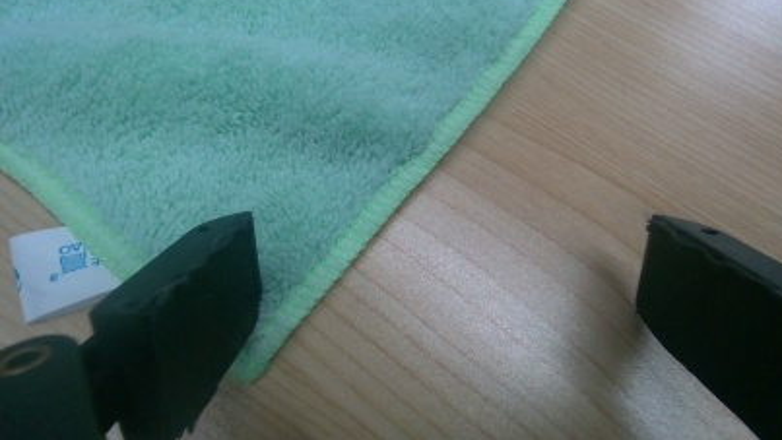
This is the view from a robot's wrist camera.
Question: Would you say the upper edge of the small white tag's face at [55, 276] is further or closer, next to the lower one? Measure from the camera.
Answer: further

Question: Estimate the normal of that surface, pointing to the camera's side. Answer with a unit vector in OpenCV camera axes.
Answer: x=0.02, y=-0.37, z=-0.93

